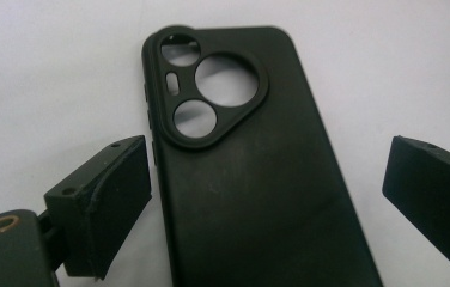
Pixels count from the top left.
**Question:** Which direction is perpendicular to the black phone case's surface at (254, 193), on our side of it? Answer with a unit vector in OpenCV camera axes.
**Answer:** (0.09, -0.34, -0.94)

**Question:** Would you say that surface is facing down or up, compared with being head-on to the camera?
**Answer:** up

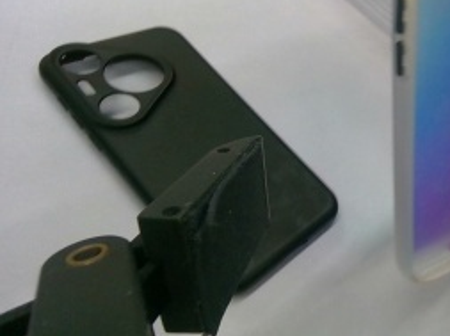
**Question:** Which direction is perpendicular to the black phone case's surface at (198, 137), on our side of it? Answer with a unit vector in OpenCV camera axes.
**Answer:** (0.06, -0.54, -0.84)

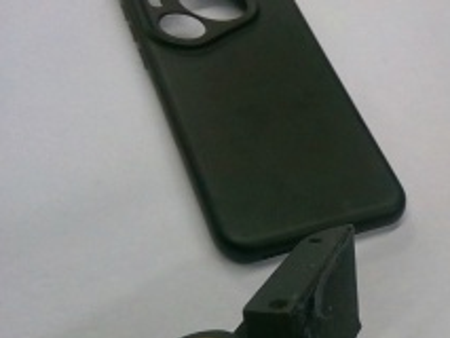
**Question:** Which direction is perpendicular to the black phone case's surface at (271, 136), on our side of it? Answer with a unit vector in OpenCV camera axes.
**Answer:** (-0.03, -0.62, -0.79)

